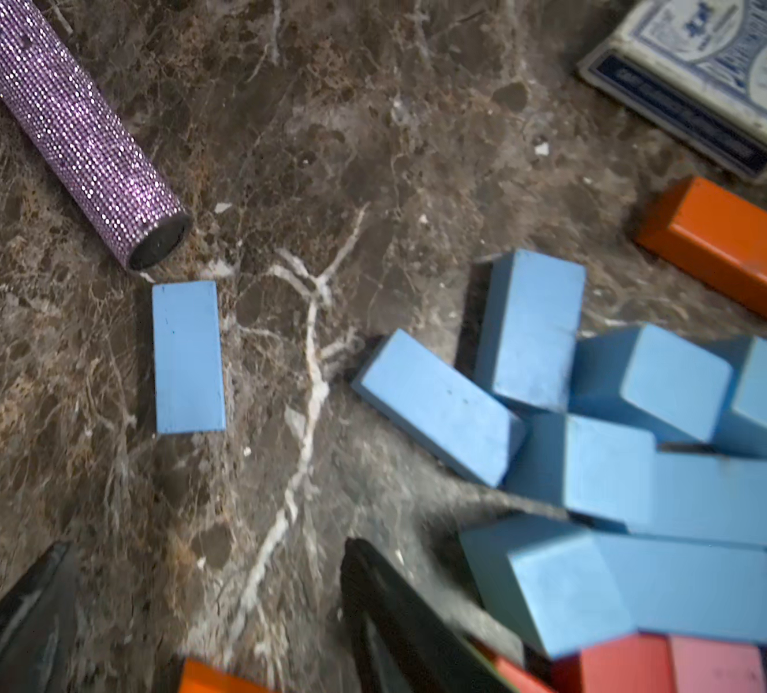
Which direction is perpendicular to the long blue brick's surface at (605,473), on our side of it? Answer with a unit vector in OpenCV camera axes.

x=0.35, y=-0.19, z=-0.92

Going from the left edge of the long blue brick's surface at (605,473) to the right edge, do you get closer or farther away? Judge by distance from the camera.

farther away

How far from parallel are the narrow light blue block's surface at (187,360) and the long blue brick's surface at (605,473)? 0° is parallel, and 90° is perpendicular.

1 deg

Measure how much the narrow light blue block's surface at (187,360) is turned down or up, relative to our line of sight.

10 deg up

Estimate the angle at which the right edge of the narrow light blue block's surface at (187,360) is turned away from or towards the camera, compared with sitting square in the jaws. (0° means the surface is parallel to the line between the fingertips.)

3 deg towards

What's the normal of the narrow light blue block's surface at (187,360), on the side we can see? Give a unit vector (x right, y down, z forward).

x=0.36, y=-0.20, z=-0.91

